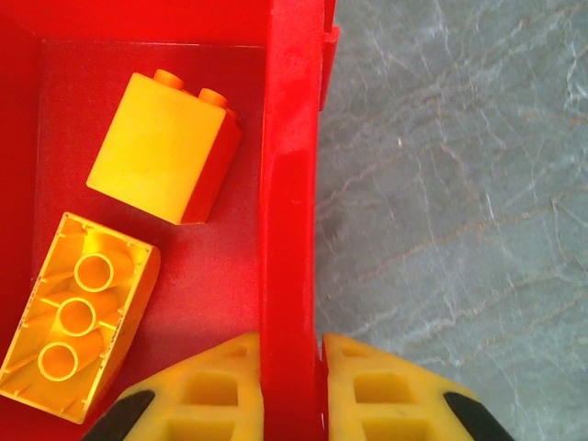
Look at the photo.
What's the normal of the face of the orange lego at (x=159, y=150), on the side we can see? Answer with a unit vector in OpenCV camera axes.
(0.02, 0.03, -1.00)
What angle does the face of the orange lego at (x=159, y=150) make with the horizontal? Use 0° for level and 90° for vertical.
3 deg
